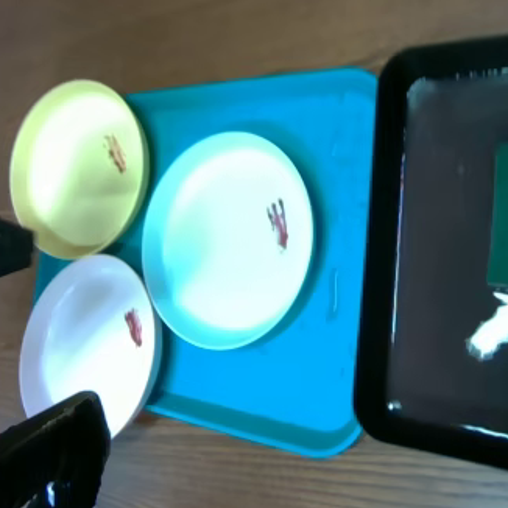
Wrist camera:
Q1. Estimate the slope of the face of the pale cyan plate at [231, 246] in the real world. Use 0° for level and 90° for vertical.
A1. 1 degree

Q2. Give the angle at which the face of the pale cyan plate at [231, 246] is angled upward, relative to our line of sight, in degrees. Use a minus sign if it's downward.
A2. 6

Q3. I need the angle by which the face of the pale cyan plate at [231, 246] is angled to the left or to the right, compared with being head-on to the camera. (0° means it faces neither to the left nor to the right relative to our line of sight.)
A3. To the left by 40 degrees

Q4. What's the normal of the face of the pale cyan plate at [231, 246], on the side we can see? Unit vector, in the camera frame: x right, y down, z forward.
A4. (-0.60, -0.07, -0.79)

